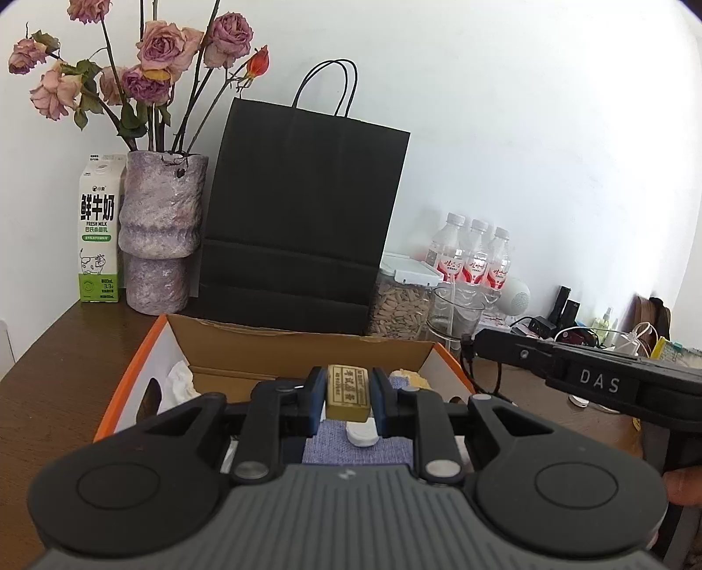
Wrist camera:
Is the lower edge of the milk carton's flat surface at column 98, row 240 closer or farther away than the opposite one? farther away
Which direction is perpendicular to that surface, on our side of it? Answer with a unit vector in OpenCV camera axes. x=0.47, y=0.35, z=-0.81
